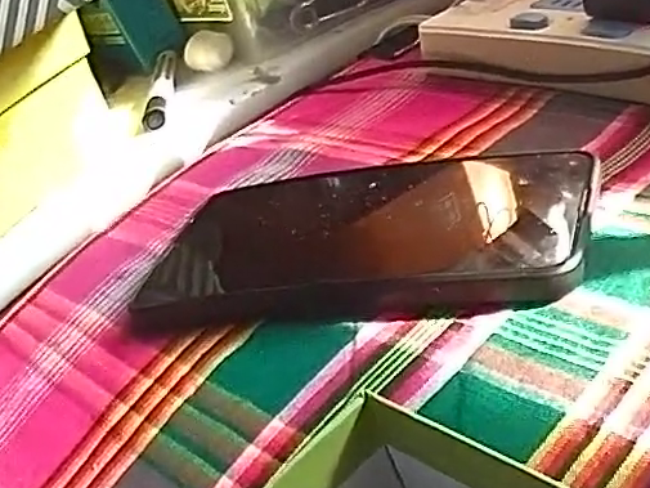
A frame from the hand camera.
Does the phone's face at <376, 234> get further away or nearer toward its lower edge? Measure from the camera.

Nearer.

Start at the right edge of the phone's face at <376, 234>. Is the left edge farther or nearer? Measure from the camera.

Farther.

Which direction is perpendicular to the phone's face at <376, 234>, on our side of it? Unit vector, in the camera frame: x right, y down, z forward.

(-0.32, -0.80, -0.50)

